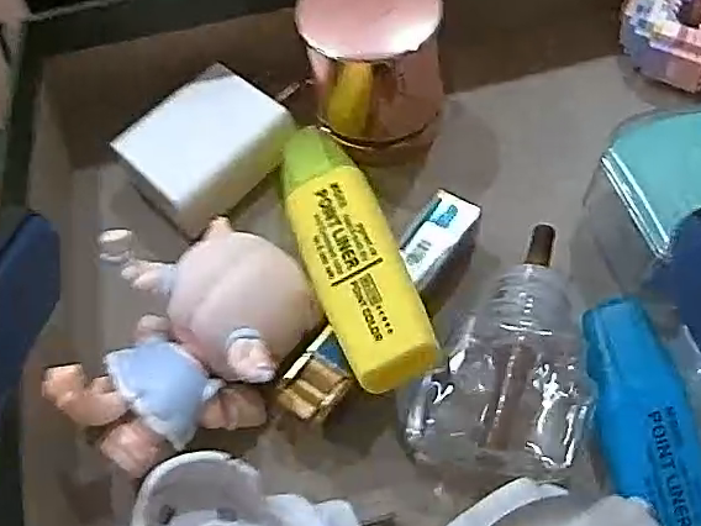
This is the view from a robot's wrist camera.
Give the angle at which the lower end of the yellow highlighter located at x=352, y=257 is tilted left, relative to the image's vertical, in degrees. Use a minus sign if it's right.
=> -22
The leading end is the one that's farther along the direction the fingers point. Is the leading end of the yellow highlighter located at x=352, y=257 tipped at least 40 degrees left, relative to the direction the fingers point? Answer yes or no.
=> No
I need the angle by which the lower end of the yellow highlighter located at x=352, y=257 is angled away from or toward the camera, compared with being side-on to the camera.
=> Toward by 46 degrees
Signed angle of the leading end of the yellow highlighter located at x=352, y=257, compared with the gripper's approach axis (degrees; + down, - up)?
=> -9
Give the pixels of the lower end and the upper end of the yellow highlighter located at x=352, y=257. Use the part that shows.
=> x=404, y=383 and x=301, y=129
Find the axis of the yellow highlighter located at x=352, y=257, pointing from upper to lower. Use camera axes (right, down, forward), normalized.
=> (0.26, 0.68, -0.69)
